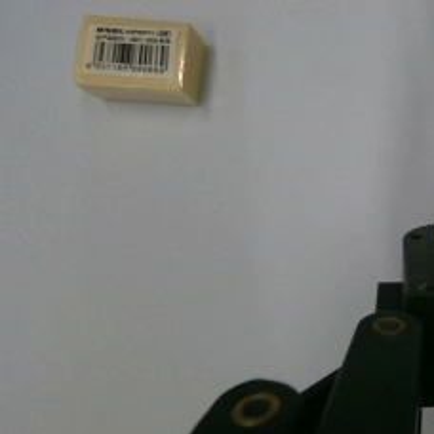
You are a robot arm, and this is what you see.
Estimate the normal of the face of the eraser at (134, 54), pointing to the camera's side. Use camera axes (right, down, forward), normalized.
(-0.38, -0.09, -0.92)
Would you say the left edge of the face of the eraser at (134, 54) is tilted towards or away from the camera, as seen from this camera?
Away
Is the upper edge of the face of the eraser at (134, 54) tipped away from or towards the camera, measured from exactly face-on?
Away
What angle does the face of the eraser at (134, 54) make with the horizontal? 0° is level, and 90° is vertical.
3°
